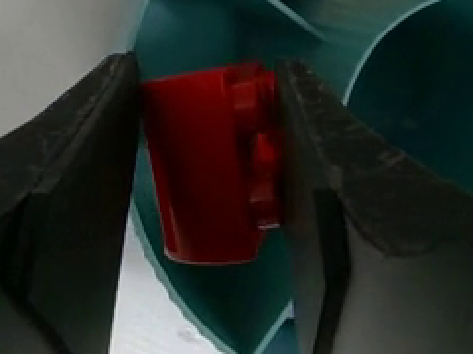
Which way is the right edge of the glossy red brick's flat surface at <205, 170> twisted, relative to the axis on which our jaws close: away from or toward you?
Toward
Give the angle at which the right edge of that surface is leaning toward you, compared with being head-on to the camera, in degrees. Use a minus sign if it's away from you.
18
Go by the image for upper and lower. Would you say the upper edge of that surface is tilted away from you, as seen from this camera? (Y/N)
N
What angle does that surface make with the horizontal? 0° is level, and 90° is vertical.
28°
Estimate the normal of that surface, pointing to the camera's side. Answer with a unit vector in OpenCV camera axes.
(-0.26, 0.23, -0.94)
